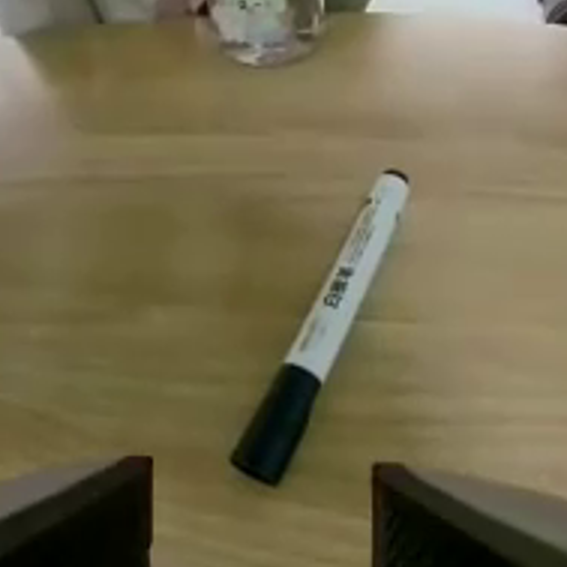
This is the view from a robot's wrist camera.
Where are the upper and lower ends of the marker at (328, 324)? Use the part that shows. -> (398, 173) and (249, 476)
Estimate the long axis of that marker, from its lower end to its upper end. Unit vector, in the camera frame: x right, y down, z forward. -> x=0.44, y=-0.77, z=0.46
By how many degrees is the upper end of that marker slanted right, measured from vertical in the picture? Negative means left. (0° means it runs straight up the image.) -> 26
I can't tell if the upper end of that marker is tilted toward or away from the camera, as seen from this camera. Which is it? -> away
